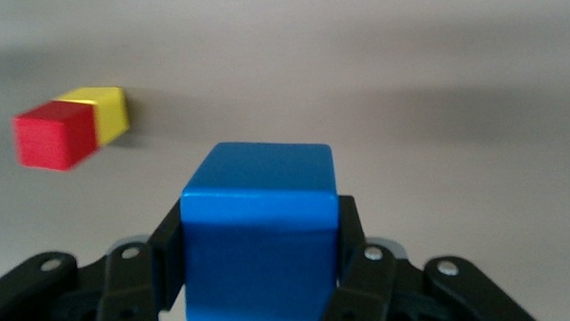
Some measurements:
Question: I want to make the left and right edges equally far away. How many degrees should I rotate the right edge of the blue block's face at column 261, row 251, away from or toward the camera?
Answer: Turn it 8 degrees away from the camera.

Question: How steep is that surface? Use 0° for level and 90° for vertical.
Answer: 11 degrees.

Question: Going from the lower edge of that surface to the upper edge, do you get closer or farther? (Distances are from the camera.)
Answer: Closer.

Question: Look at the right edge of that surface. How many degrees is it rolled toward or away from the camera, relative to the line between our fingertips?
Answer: 3 degrees toward.

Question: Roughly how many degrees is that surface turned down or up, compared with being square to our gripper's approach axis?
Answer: 1 degree up.

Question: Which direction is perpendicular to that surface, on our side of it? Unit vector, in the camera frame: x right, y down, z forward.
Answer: x=-0.07, y=0.31, z=-0.95

